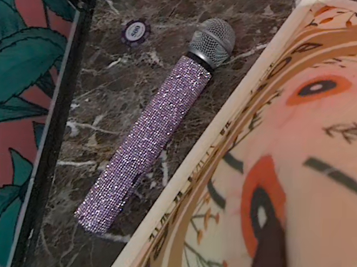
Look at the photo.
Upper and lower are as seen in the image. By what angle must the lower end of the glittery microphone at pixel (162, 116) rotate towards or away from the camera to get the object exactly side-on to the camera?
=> turn it 1° away from the camera
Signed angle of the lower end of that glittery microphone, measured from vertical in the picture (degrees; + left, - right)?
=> 35
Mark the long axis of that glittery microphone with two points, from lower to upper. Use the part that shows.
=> (84, 227) and (227, 23)
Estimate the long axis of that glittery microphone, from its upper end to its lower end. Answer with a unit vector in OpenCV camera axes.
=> (-0.57, 0.82, -0.02)
